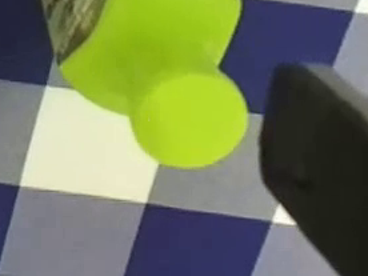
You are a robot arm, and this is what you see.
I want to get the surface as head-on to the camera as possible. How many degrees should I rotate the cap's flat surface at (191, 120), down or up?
turn it up by 19 deg
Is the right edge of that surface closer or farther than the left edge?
farther
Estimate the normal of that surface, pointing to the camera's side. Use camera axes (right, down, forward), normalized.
x=0.26, y=0.32, z=-0.91
